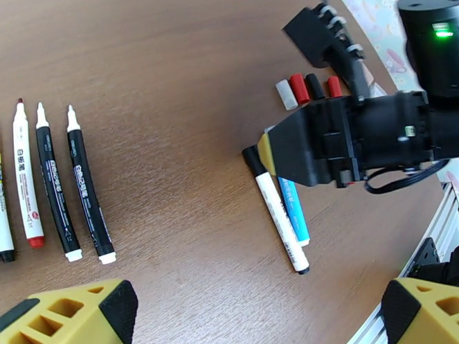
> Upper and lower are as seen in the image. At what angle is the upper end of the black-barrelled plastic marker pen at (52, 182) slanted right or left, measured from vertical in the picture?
left by 13°
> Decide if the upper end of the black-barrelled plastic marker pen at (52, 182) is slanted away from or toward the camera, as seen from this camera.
away from the camera
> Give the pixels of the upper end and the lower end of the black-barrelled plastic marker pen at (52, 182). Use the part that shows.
(39, 102) and (76, 260)
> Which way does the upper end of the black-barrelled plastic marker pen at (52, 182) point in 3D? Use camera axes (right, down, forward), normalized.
[-0.37, -0.92, 0.11]
